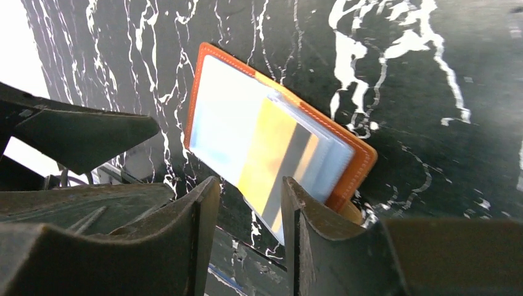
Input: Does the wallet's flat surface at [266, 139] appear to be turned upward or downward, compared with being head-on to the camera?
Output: Down.
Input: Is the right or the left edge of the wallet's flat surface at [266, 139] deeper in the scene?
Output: Left.
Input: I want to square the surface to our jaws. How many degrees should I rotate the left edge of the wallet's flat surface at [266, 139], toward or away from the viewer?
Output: Turn it 44 deg toward the viewer.
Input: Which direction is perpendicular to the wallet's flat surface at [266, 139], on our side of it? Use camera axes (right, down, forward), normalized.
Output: x=-0.69, y=0.23, z=-0.69
